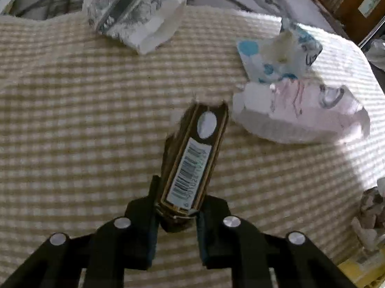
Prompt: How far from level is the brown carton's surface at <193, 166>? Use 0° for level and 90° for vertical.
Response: 8 degrees

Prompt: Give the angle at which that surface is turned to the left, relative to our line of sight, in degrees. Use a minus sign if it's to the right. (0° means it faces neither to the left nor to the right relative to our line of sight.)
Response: -20

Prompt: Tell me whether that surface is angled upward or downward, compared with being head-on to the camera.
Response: Up

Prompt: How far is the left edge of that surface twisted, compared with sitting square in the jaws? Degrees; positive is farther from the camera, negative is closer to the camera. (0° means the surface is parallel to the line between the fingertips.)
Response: -15

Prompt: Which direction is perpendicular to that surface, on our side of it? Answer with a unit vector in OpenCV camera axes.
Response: (0.32, -0.41, -0.85)

